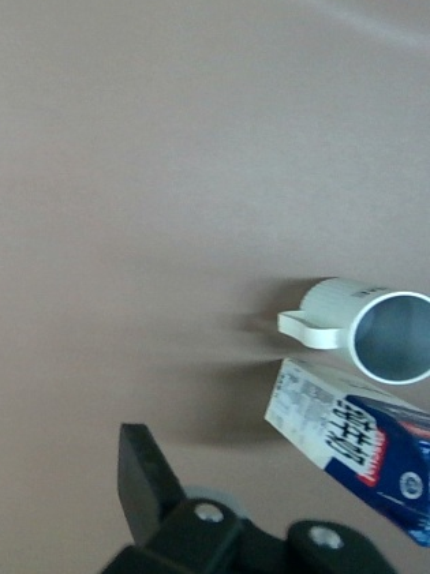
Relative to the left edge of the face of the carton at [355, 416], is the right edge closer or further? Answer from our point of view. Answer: Closer.
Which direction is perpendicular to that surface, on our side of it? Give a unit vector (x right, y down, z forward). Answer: [-0.89, -0.21, -0.39]
